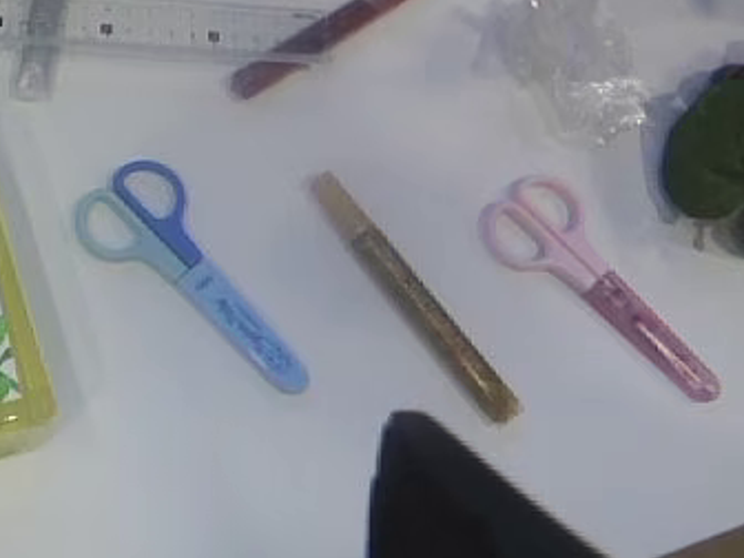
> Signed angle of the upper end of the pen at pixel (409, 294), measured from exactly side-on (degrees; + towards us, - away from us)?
-1
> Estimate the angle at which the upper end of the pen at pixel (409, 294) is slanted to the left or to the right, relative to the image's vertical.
39 deg to the left
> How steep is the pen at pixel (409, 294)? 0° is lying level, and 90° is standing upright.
0 deg
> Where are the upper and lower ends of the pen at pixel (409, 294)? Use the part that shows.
(316, 177) and (510, 419)
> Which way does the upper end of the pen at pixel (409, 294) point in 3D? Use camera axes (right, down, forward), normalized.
(-0.61, -0.79, 0.04)
